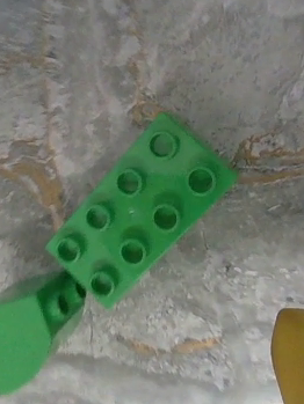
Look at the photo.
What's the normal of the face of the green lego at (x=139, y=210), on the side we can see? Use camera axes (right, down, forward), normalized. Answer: [-0.16, 0.19, -0.97]
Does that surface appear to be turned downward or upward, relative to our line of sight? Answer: Down
